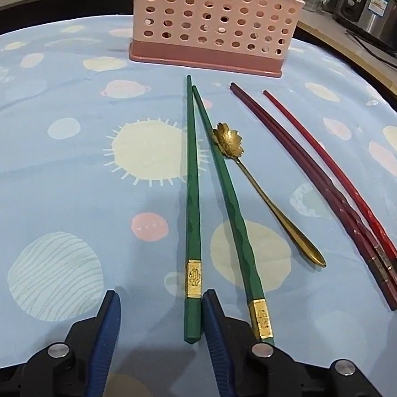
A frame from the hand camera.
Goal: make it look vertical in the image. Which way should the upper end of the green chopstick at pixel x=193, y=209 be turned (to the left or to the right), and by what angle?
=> Turn it 1 degree right
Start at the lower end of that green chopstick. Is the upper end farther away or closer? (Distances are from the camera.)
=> Farther away
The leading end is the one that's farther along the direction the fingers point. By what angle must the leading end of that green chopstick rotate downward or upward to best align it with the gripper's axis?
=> Turn it 40 degrees down
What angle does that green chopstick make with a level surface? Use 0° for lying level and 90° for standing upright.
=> 1 degree
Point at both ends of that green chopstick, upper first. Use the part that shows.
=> x=188, y=75 and x=192, y=343
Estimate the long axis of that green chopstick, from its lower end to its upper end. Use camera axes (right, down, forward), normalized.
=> (-0.02, -0.77, 0.64)
